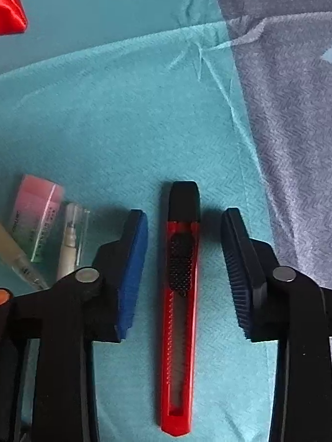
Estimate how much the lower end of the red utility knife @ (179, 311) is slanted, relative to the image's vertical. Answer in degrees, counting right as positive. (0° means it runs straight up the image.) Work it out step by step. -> Ends: lower (174, 436); upper (183, 181)
Result: -2
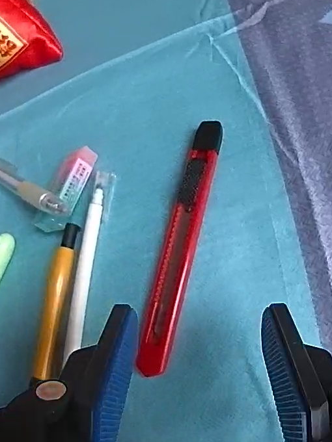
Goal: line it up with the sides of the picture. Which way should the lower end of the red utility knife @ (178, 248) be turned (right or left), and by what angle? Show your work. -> Ends: lower (145, 376); upper (212, 120)
Result: turn it right by 14°
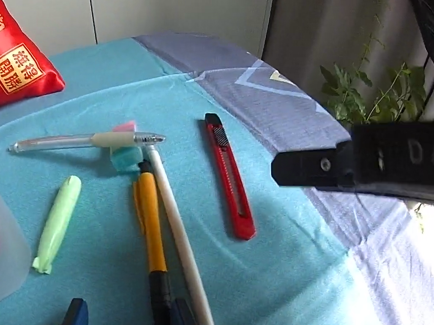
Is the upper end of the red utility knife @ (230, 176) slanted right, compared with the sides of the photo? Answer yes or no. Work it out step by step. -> Ends: upper (208, 113); lower (246, 240)
Result: no
